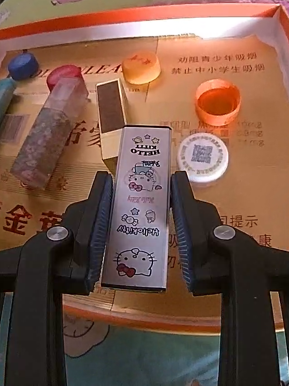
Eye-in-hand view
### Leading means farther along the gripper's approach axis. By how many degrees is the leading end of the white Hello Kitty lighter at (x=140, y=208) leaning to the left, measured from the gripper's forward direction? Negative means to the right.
-4

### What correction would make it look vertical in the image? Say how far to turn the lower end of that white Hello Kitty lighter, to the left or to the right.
Turn it right by 4 deg

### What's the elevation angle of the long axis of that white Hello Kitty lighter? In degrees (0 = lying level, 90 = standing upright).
2 deg

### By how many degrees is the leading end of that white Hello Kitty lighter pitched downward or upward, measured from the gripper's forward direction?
Up by 36 deg

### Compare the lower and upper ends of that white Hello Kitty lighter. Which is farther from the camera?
Upper

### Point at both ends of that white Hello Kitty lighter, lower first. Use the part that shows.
(x=135, y=290) and (x=146, y=125)

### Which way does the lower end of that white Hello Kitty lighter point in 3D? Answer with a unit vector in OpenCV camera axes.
(-0.05, 0.93, -0.37)

